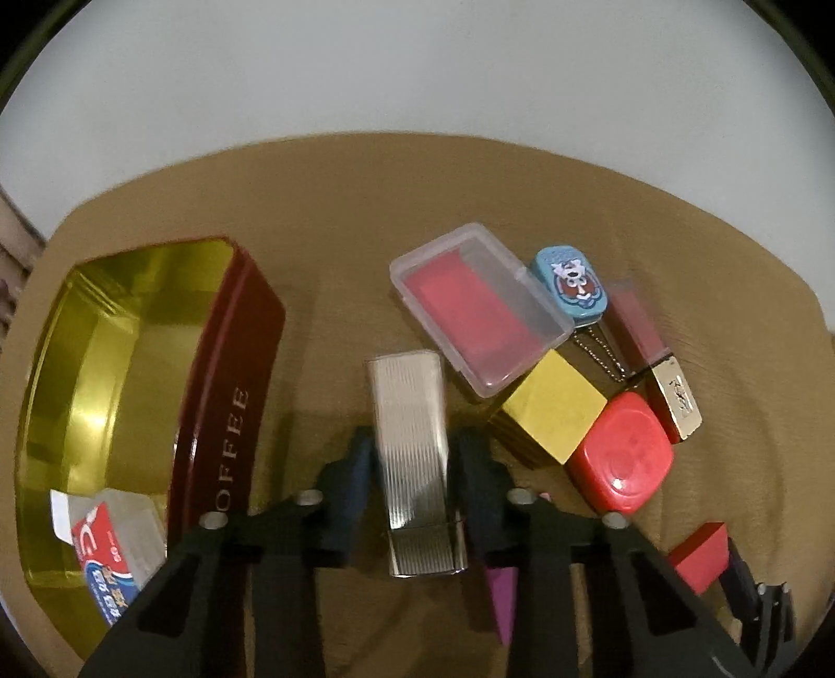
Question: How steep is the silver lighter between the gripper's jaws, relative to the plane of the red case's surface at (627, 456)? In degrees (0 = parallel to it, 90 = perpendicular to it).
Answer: 3°

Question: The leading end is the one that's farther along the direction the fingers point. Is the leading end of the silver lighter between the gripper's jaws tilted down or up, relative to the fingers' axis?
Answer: up

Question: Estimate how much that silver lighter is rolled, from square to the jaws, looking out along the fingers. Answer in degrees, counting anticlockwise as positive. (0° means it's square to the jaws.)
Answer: 9

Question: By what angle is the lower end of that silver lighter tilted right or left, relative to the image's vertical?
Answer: right by 7°

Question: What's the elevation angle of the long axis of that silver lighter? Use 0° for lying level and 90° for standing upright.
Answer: 3°

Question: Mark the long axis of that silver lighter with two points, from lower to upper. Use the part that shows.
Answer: (429, 577) and (400, 353)

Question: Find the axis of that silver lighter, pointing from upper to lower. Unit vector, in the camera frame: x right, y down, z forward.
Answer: (0.13, 0.92, -0.37)

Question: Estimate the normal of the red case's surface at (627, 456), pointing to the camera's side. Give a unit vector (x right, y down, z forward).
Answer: (-0.04, -0.42, -0.91)

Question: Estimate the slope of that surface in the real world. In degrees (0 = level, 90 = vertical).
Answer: 0°

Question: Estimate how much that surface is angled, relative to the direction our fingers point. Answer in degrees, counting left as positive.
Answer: 4

